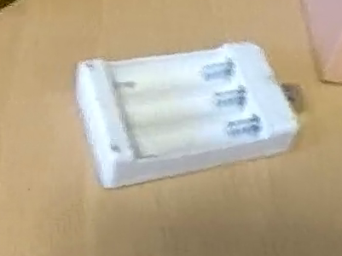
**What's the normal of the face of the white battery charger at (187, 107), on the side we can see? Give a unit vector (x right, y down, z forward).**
[0.13, -0.57, -0.81]

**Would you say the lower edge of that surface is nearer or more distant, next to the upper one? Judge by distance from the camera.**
nearer

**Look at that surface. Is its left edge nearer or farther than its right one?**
nearer

